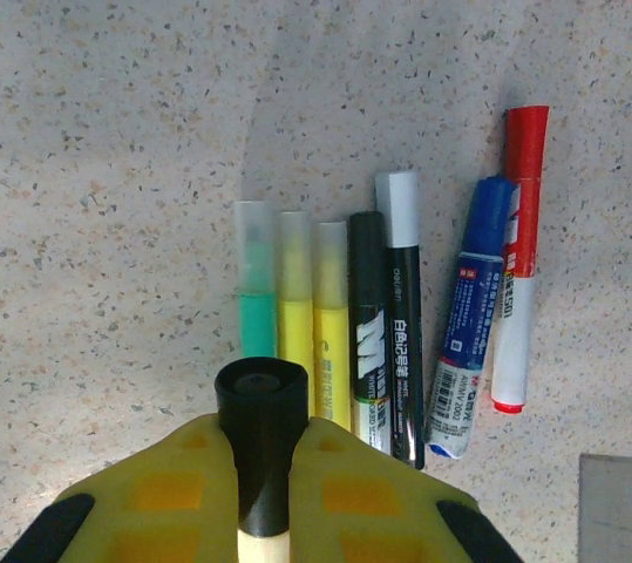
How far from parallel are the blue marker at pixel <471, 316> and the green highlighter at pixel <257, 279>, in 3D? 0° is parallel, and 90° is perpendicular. 10°.
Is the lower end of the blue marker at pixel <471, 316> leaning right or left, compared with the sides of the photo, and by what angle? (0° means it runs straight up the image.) Left by 10°.
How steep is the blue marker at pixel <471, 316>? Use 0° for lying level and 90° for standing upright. 2°.
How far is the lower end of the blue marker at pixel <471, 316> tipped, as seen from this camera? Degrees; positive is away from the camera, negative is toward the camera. 7
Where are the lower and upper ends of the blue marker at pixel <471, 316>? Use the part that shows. <445, 455> and <496, 176>
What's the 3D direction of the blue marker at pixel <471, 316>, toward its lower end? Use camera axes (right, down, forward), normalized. (-0.14, 0.99, 0.09)
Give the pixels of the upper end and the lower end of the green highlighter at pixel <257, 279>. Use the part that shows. <253, 201> and <261, 357>
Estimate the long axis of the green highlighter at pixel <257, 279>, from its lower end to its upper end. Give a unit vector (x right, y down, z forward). (-0.02, -0.99, -0.16)
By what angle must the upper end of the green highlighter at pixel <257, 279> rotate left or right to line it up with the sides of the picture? Turn it right by 3°.
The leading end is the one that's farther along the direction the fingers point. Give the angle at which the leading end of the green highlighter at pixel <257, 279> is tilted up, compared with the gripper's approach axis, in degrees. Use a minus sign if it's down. 72
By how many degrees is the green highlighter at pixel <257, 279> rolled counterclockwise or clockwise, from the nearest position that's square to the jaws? Counterclockwise by 3°.
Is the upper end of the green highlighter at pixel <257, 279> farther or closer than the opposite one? Closer.
